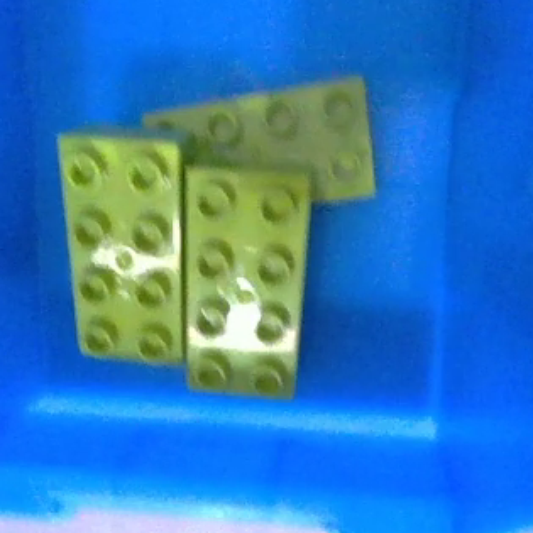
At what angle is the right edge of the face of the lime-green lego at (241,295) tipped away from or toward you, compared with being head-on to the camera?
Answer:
3° toward me
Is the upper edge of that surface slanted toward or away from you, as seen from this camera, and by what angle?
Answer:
18° toward me
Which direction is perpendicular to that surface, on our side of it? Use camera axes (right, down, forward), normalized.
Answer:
(-0.02, 0.26, -0.96)
